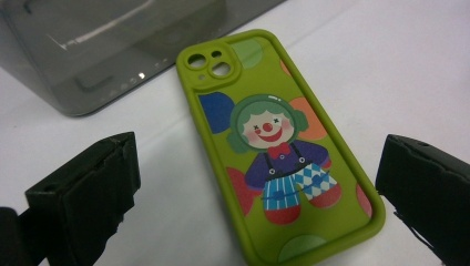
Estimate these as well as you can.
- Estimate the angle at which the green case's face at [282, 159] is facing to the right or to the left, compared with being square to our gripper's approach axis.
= 0 degrees
